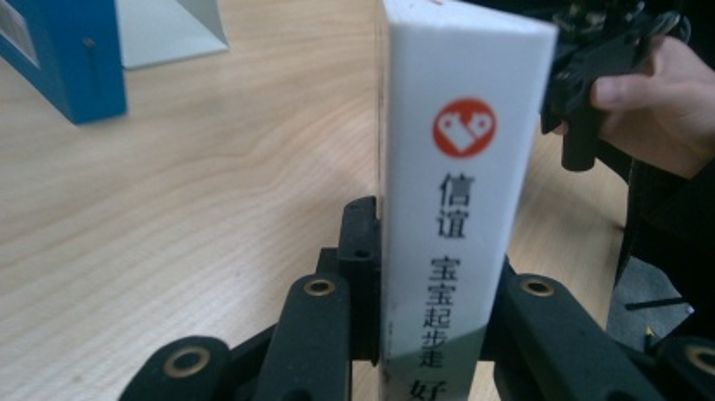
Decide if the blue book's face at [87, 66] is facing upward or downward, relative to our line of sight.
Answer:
downward
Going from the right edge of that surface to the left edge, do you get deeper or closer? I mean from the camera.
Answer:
closer
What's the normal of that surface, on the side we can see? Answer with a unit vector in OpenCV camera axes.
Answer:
(0.68, 0.69, -0.25)
